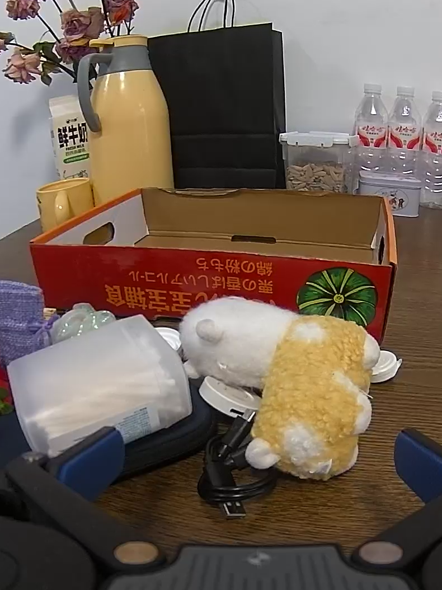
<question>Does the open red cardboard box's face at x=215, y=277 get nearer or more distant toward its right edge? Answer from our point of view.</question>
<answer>Nearer</answer>
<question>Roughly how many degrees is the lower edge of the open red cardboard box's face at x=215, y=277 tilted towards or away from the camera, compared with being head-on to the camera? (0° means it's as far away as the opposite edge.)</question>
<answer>28° away from the camera</answer>
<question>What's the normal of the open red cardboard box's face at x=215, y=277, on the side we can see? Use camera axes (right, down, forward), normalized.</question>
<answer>[-0.30, 0.48, -0.82]</answer>
